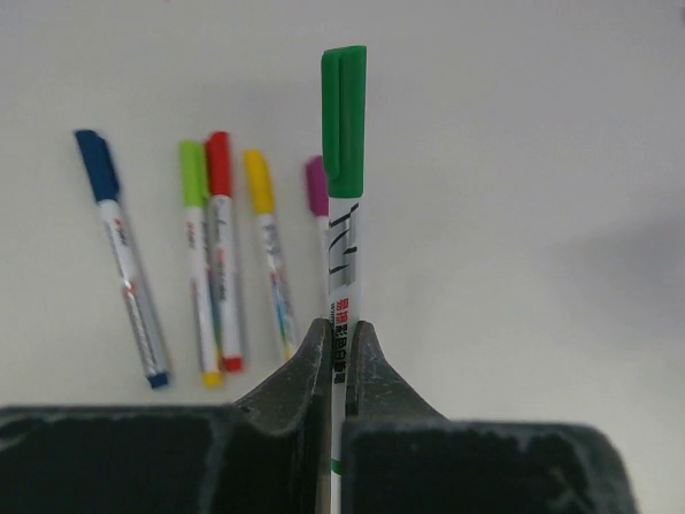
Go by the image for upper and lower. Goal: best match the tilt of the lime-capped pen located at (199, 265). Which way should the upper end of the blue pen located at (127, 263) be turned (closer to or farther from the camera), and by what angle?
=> Turn it farther from the camera by 1°
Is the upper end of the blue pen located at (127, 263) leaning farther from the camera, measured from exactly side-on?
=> Yes
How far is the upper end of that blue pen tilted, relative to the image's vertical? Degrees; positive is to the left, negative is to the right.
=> 16
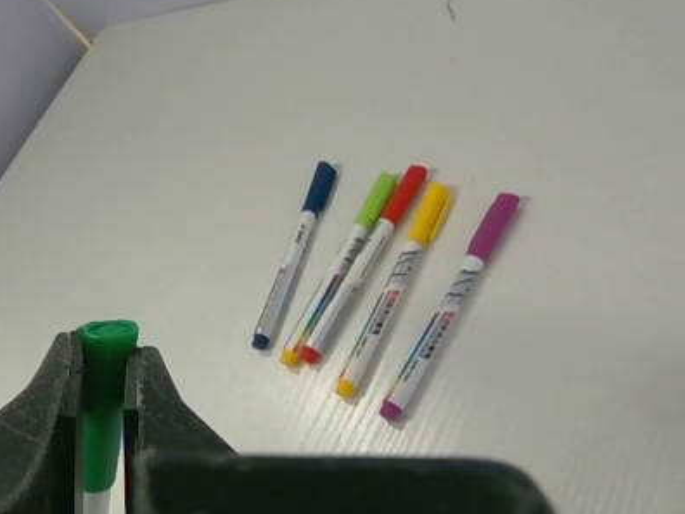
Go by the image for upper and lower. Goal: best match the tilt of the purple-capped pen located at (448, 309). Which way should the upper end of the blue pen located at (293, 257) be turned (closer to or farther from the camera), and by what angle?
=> Turn it closer to the camera by 6°
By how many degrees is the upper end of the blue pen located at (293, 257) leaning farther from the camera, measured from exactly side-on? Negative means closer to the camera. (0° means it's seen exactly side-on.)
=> 24
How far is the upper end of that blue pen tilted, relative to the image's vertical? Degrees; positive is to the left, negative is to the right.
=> -21
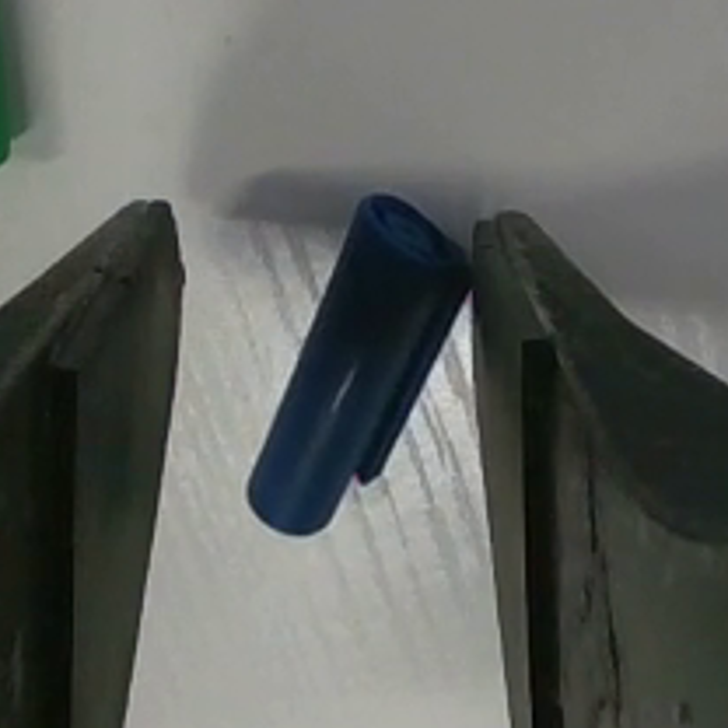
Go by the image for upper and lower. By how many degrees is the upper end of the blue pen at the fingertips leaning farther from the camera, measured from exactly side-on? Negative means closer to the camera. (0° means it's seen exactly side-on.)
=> -28
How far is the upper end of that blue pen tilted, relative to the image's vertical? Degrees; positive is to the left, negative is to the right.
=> -26
